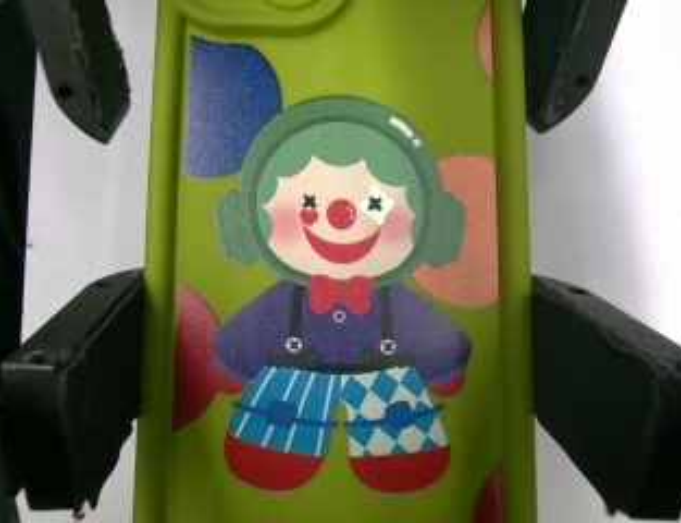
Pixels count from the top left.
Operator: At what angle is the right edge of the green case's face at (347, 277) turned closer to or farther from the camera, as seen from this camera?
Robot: Farther from the camera by 8°
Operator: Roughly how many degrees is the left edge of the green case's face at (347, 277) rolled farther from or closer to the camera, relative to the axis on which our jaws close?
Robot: 0°
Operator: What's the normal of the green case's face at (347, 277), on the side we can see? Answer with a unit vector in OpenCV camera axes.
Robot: (0.12, -0.12, -0.99)
